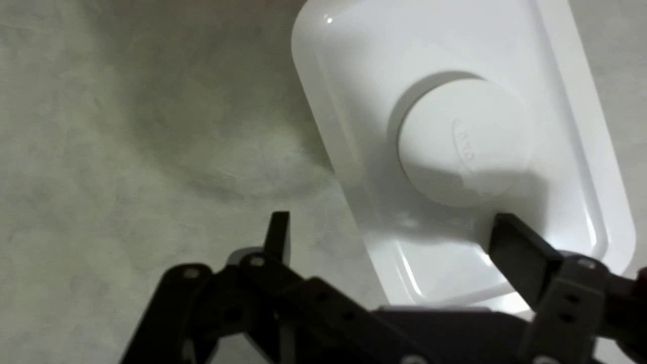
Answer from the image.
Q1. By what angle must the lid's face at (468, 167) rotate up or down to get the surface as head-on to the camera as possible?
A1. turn it up by 10°

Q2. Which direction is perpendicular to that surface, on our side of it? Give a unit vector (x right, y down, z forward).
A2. (-0.19, 0.20, -0.96)

